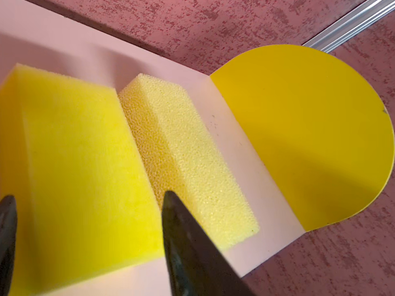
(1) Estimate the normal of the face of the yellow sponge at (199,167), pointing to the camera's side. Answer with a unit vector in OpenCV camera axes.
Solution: [0.78, -0.48, -0.41]
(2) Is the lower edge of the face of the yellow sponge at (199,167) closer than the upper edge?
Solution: yes
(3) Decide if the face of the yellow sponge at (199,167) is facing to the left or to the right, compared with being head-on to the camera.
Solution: right
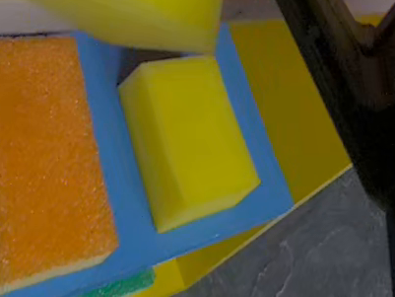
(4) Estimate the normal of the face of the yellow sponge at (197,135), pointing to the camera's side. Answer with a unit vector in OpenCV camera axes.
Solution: [0.59, -0.41, -0.70]
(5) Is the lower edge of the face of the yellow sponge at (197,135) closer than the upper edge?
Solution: yes
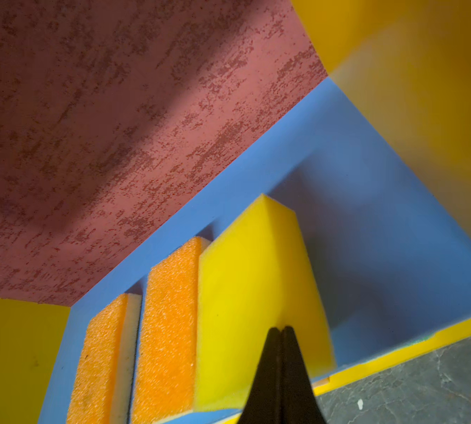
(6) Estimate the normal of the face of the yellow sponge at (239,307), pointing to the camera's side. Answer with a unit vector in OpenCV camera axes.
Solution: [-0.79, -0.36, -0.50]
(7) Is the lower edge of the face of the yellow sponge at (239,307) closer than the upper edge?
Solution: yes
